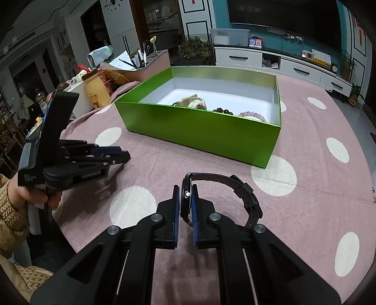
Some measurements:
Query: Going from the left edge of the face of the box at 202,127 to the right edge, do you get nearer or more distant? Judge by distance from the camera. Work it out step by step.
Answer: Normal (right, down, forward): x=-0.46, y=0.70, z=-0.54
Result: nearer
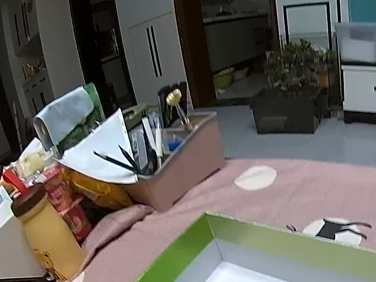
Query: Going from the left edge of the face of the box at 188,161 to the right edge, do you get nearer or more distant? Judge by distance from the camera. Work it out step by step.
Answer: Normal (right, down, forward): x=0.65, y=0.10, z=-0.75
Result: more distant
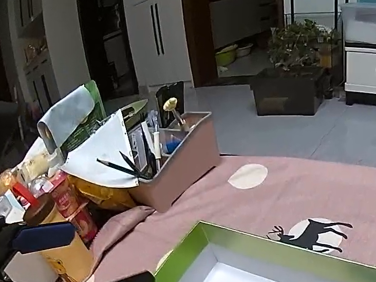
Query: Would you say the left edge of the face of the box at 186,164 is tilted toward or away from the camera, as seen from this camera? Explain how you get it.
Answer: Normal (right, down, forward): x=0.66, y=0.16, z=-0.73
Result: toward the camera
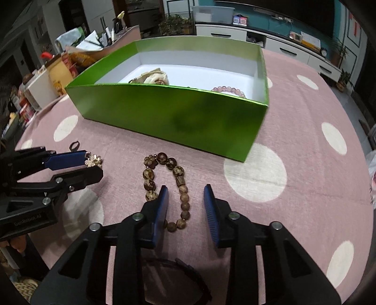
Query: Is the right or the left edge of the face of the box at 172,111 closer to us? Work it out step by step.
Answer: Normal (right, down, forward): x=-0.37, y=0.80, z=-0.48
Result: the right edge
